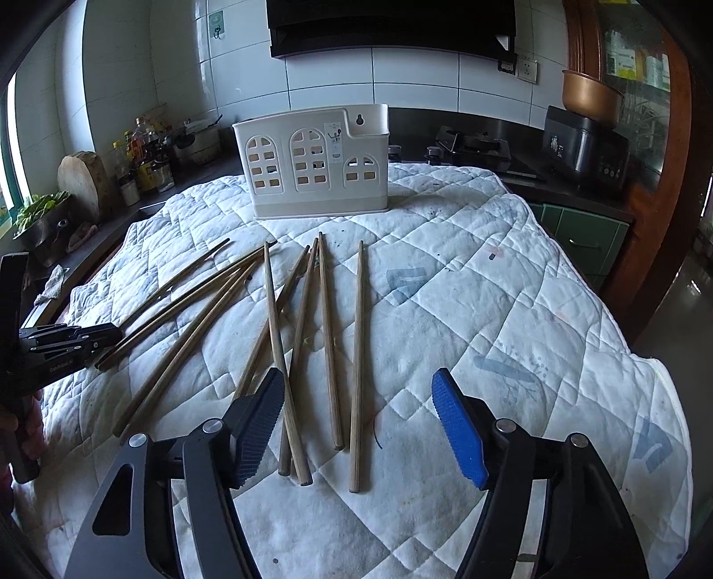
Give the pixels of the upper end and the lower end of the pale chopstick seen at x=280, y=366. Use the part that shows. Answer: x=265, y=244 and x=306, y=485
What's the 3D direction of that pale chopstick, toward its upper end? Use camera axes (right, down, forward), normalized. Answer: x=-0.30, y=-0.63, z=0.72
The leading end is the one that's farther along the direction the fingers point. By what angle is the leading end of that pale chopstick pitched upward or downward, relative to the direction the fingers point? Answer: Up by 29°.
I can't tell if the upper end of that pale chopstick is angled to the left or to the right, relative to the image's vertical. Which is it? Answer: Left.
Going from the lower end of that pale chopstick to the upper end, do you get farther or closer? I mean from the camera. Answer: Farther.
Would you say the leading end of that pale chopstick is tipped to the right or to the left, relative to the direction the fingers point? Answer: Left.
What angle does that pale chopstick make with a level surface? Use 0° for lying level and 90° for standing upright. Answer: 1°.
